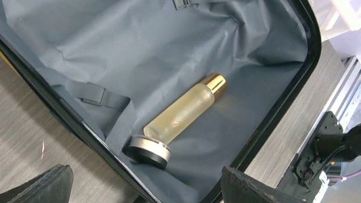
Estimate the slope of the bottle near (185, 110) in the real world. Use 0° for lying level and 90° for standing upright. 1 degree
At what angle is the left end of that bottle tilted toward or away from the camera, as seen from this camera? 29 degrees toward the camera
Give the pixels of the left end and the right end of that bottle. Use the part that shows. (149, 141) and (223, 77)
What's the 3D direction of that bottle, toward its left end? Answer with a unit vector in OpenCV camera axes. x=-0.67, y=0.57, z=-0.48
